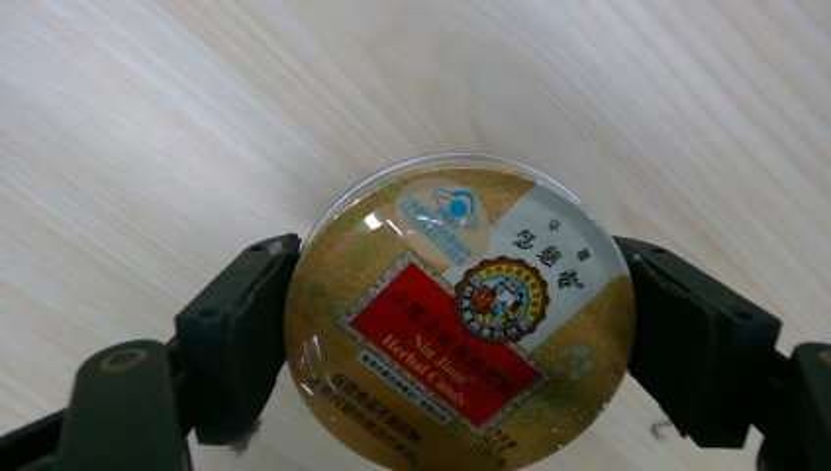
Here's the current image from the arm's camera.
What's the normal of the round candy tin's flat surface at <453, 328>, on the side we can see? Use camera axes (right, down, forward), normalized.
(0.01, 0.27, -0.96)

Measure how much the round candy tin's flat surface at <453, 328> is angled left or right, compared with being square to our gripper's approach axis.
0°

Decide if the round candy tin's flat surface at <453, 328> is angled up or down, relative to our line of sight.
Down

